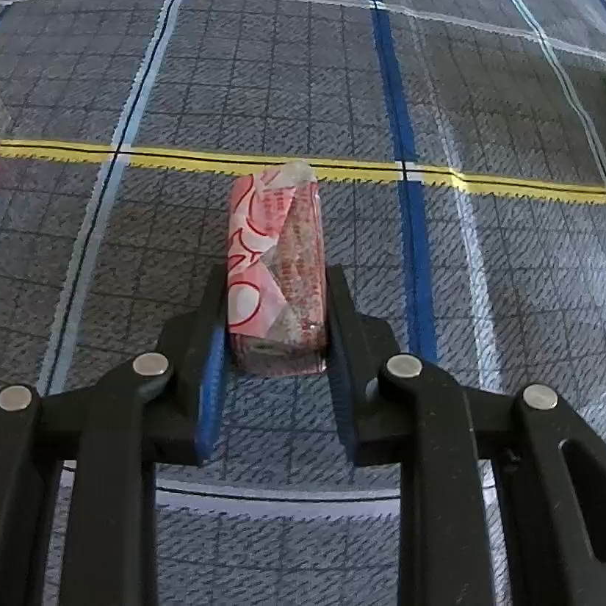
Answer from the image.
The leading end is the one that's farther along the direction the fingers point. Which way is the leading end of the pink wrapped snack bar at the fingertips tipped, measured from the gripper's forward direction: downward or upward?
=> Up
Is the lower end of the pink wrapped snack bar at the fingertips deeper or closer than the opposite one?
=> Closer
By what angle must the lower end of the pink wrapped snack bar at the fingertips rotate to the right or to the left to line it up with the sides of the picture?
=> Turn it 1° left
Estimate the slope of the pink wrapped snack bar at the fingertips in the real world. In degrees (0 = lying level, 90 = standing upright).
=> 2°
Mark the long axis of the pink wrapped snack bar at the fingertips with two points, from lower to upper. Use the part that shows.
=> column 277, row 376 and column 274, row 162
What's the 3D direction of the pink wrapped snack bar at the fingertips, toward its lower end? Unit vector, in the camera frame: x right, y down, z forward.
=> (0.04, 0.95, -0.31)
